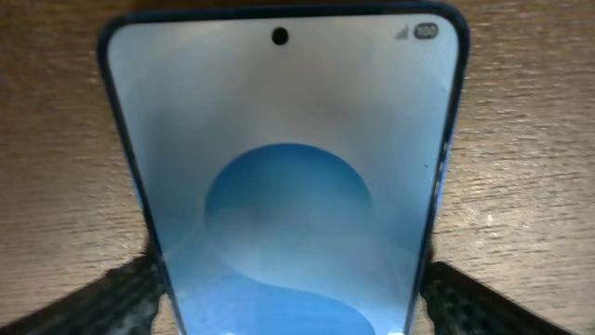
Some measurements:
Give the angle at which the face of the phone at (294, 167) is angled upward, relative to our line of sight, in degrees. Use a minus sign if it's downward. -25
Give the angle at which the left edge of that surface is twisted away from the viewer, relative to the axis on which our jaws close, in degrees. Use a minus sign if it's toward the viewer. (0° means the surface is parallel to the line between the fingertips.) -1
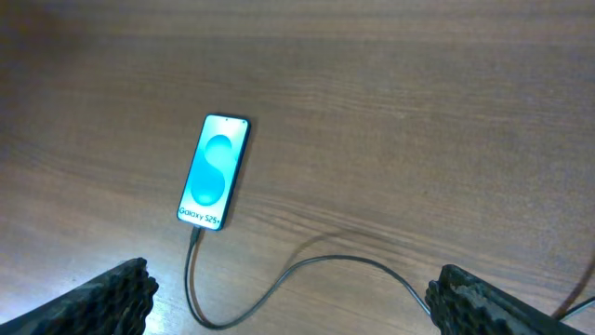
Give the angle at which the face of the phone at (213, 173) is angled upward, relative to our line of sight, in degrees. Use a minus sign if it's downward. 14
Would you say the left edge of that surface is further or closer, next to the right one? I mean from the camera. Further.
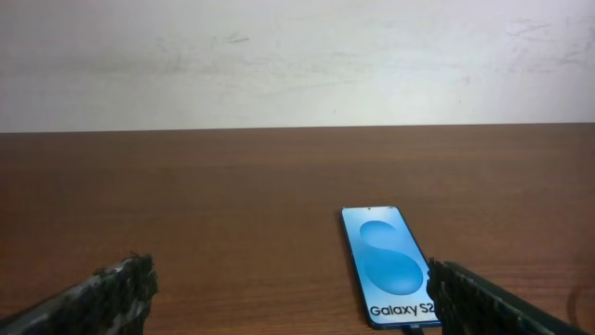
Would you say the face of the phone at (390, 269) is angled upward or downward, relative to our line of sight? Upward.
